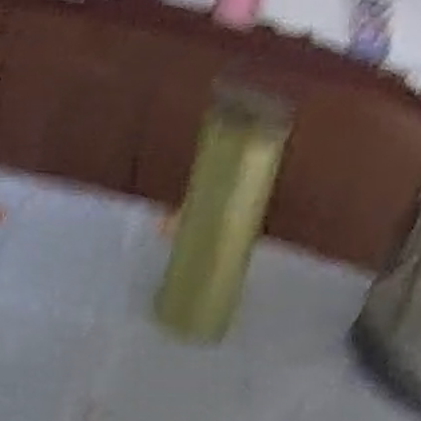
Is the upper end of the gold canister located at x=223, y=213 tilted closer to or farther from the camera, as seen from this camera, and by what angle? 22° closer to the camera
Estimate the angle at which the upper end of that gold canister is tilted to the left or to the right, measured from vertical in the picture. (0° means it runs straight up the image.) 14° to the right
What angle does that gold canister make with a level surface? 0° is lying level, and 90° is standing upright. 90°
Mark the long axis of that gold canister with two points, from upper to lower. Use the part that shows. x=251, y=90 and x=188, y=336
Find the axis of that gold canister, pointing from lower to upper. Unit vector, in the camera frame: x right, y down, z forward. x=0.26, y=-0.89, z=-0.37
